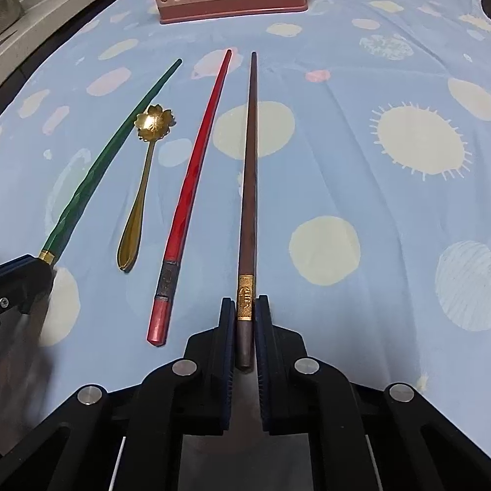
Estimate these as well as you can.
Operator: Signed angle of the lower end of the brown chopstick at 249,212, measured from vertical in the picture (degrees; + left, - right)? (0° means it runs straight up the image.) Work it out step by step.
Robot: Ends: lower 242,372; upper 254,52
Result: 2
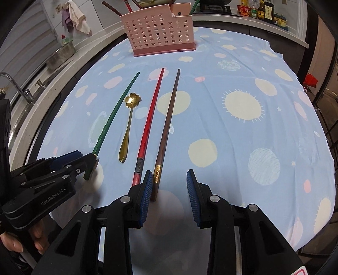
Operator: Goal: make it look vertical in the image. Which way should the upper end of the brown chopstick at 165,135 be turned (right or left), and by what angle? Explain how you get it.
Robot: Ends: upper 179,69; lower 152,201
Result: Turn it 12° left.
